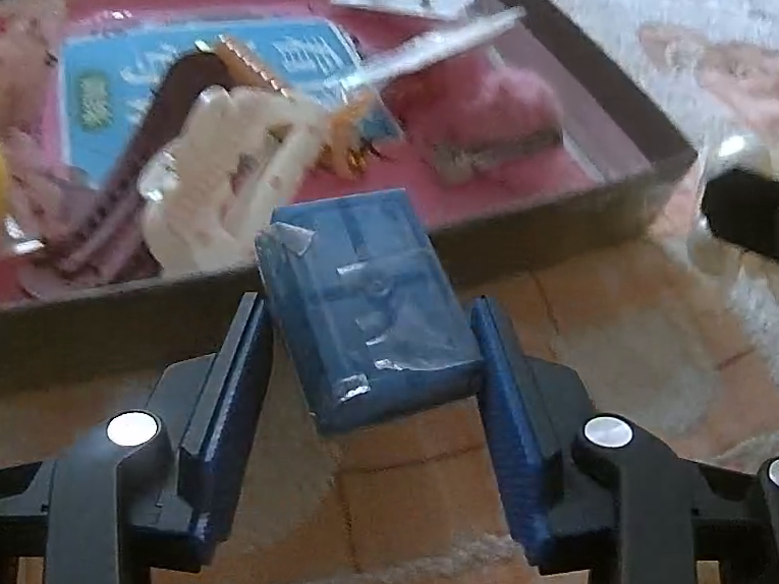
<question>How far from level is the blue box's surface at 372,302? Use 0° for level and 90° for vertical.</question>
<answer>4 degrees.</answer>
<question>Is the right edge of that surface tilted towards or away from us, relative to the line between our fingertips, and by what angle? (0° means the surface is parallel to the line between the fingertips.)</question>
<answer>Away by 7 degrees.</answer>
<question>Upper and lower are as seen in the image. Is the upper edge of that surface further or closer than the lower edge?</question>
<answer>Further.</answer>
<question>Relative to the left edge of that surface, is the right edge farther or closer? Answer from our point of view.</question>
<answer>Farther.</answer>
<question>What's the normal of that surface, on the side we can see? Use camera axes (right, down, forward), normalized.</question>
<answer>x=0.17, y=-0.52, z=-0.84</answer>
